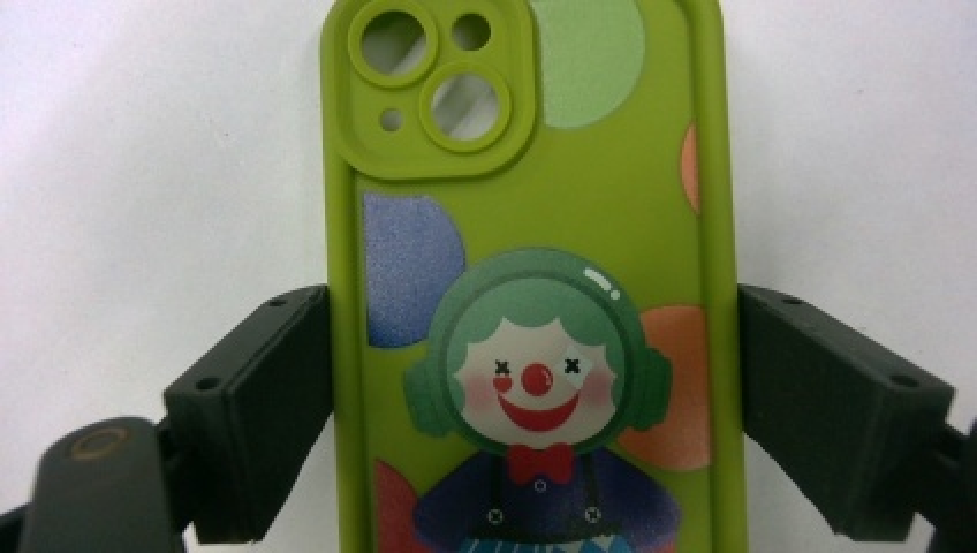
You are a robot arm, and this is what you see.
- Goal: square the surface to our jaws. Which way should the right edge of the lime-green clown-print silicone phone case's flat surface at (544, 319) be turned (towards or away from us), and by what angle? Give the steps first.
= Normal (right, down, forward): x=-0.07, y=-0.01, z=-1.00
Line between the fingertips: x=1.00, y=0.00, z=0.00
Result: Turn it 4 deg away from us
